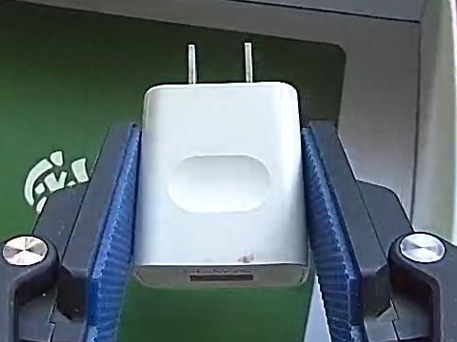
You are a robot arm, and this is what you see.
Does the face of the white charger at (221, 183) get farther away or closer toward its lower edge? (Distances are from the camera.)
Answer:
closer
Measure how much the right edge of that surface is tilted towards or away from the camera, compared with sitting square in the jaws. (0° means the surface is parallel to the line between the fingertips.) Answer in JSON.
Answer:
{"direction": "towards", "degrees": 4}
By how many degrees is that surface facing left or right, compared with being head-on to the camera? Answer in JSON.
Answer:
{"direction": "left", "degrees": 4}
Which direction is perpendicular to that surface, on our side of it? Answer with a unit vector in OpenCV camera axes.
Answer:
[-0.05, -0.35, -0.94]
